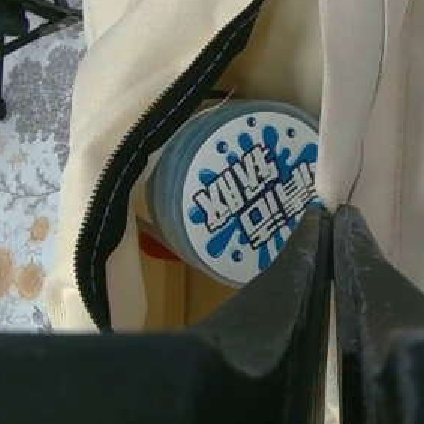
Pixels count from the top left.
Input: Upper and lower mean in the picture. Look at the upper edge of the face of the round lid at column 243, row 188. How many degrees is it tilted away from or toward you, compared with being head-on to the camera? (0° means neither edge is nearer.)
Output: toward by 4°
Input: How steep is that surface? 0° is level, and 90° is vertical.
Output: 55°
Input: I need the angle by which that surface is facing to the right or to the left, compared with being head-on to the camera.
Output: right by 19°
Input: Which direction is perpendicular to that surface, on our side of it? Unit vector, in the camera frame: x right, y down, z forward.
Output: [0.28, 0.10, -0.96]
